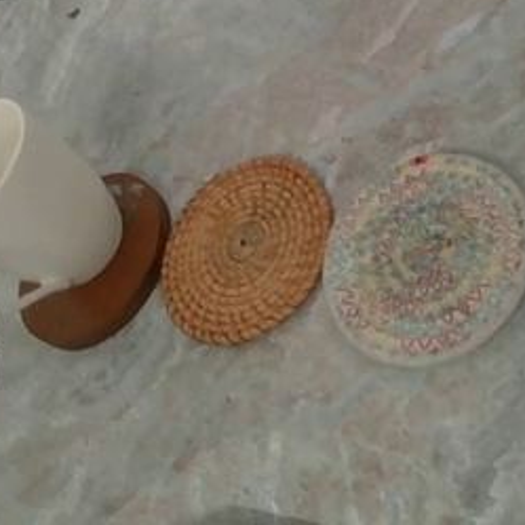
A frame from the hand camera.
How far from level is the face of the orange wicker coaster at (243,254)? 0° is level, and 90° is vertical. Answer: 1°.
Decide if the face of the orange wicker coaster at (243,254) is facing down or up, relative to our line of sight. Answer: Up.
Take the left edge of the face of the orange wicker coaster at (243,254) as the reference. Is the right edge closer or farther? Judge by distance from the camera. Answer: Closer.
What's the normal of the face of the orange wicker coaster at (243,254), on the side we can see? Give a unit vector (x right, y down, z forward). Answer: x=-0.51, y=-0.40, z=-0.76
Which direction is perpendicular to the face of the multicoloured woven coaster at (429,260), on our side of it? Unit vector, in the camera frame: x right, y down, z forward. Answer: x=-0.54, y=-0.40, z=-0.74
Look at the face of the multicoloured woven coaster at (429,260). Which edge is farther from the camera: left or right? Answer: The left edge.
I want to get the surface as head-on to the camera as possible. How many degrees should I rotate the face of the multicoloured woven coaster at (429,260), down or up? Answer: Turn it down by 25°.
